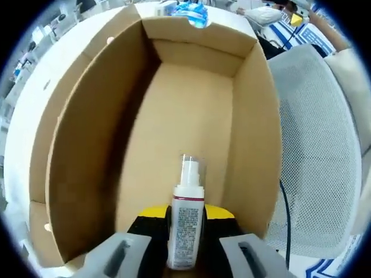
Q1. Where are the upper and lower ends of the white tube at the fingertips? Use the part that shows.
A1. 191,155 and 182,270

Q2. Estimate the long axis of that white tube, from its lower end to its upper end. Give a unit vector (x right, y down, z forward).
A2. x=0.08, y=-0.88, z=0.47

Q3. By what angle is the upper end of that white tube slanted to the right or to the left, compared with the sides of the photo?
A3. right by 5 deg

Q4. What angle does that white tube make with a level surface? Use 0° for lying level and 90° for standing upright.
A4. 13 deg

